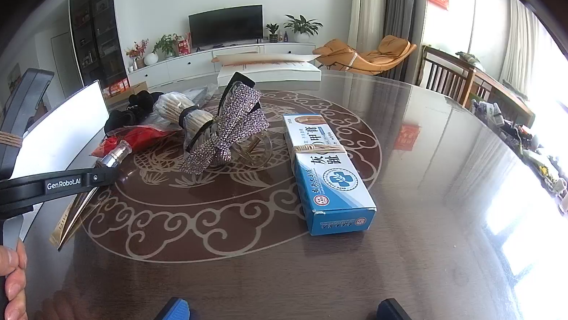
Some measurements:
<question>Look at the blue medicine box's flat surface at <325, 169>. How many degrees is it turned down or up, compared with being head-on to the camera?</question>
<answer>54° up</answer>
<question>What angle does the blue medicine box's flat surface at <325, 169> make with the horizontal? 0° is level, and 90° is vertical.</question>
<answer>1°</answer>
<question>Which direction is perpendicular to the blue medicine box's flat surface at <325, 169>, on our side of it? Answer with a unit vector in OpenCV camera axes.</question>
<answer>(0.01, -0.83, -0.56)</answer>
